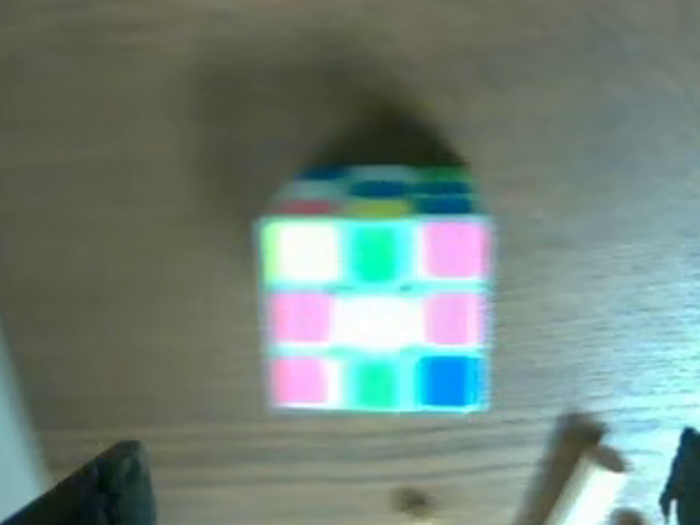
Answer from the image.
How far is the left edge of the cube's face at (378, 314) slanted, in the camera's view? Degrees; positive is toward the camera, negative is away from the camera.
-4
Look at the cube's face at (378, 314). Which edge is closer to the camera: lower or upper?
the upper edge
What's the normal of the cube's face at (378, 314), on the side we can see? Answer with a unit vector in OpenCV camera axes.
(-0.10, 0.35, -0.93)
